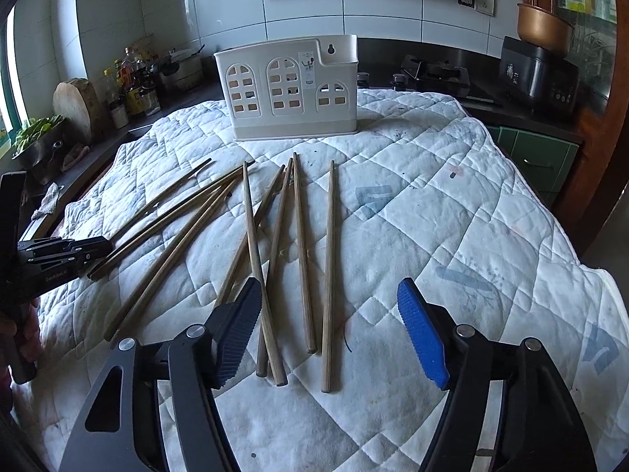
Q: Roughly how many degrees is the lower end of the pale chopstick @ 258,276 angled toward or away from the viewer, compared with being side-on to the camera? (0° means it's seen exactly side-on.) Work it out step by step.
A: Ends: lower 282,385; upper 244,163
Axis, upper to lower (right, down, forward): x=0.27, y=0.71, z=-0.65
Result: 44° toward.
